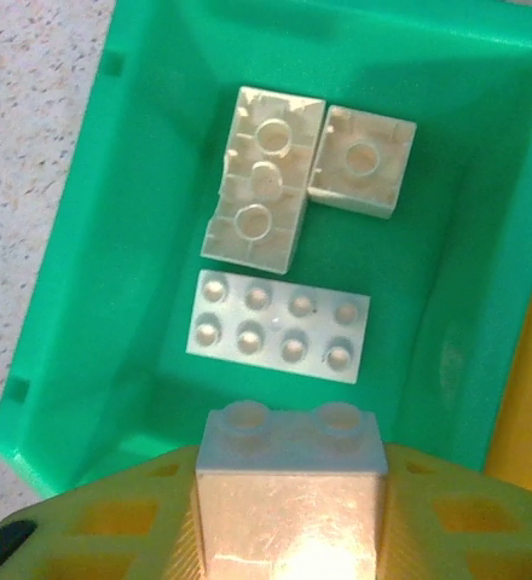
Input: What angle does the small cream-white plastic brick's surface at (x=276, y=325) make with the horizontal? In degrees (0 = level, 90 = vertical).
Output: 3 degrees
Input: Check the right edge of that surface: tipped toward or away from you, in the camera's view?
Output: Toward me
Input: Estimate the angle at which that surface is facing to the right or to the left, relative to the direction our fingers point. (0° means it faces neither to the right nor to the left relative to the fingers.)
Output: 7 degrees to the left
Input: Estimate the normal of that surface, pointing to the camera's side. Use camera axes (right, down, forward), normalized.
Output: (-0.16, -0.02, -0.99)
